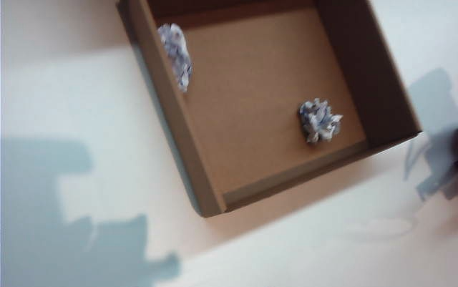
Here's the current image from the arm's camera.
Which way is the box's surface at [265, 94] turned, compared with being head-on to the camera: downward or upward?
upward

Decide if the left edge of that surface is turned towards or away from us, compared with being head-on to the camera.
towards us

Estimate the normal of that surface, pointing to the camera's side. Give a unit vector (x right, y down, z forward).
(0.30, -0.23, -0.92)

